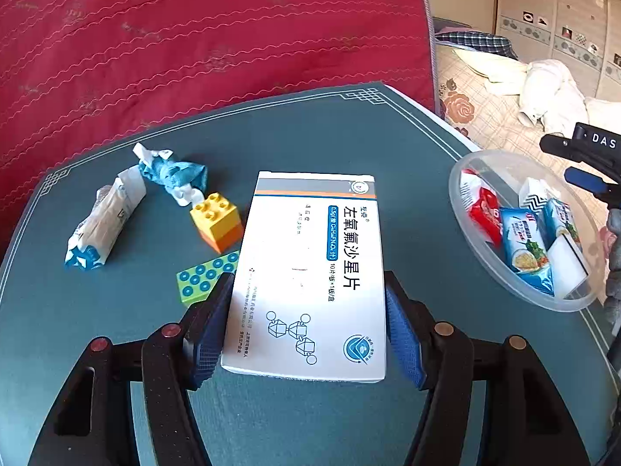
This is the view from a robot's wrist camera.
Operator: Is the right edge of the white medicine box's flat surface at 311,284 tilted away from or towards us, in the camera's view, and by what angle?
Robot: 0°.
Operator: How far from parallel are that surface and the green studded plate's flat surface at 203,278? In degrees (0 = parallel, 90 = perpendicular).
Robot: 8°.
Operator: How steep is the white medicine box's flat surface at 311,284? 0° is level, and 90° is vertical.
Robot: 9°.
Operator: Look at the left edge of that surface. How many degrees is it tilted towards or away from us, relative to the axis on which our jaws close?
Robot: 1° away from us.
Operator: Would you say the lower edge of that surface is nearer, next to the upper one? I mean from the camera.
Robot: Yep.
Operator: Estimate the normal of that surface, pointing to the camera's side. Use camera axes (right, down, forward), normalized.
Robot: x=0.00, y=-0.50, z=-0.87
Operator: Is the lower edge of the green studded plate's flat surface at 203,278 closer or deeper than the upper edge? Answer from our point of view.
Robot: Closer.
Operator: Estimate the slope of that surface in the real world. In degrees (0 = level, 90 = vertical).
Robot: 1°.
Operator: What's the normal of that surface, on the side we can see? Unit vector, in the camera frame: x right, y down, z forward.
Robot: x=-0.02, y=-0.62, z=-0.79
